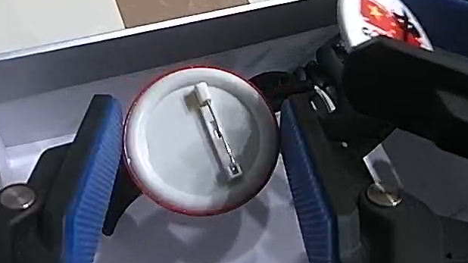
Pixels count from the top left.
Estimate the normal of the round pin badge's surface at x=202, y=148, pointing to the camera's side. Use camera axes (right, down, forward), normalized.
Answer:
x=0.18, y=-0.16, z=-0.97
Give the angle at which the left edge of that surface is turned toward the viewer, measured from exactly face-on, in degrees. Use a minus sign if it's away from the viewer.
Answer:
7
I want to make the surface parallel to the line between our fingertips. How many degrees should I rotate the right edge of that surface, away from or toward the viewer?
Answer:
Turn it toward the viewer by 6°.
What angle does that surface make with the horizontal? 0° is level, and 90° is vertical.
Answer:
15°.
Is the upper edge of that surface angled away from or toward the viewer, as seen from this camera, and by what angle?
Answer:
Away from the viewer by 7°.
